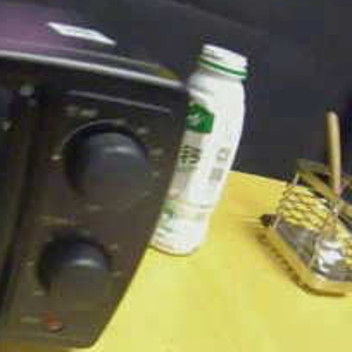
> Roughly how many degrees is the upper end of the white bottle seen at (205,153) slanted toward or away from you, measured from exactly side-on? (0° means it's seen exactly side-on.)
13 degrees toward
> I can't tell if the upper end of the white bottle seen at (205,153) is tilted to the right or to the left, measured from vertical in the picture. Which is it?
Right
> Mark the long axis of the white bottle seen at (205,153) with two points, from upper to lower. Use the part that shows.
(226,49) and (174,257)
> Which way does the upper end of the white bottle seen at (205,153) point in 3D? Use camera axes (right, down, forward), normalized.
[0.25, -0.93, -0.28]
